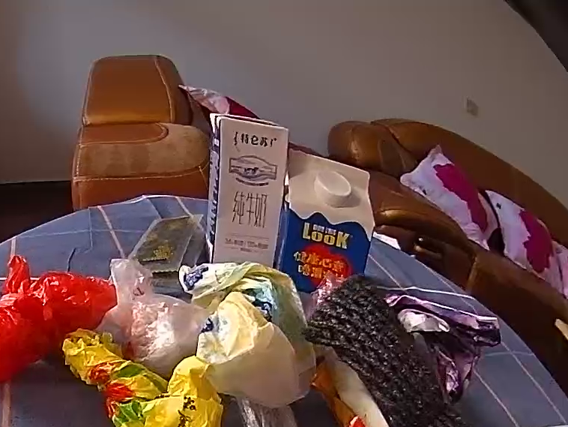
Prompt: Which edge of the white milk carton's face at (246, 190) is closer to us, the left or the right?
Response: left

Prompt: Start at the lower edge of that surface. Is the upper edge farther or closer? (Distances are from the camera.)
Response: closer

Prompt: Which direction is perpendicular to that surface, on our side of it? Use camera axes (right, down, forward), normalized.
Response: (0.28, 0.29, -0.91)

